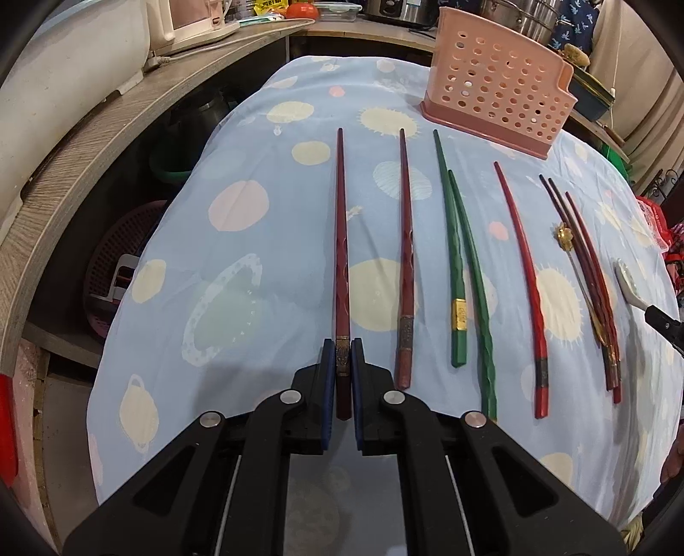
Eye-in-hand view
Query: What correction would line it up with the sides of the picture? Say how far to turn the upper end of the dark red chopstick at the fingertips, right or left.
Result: turn it right by 1°
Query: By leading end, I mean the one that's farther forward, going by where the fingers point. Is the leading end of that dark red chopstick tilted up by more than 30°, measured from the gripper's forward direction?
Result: yes
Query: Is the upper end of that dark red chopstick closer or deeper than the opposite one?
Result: deeper
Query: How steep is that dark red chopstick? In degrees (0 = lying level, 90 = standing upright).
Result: 3°
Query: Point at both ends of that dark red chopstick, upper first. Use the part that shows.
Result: x=339, y=128 and x=343, y=420
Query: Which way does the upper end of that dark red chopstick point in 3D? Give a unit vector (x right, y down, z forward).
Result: x=-0.01, y=-0.86, z=0.51
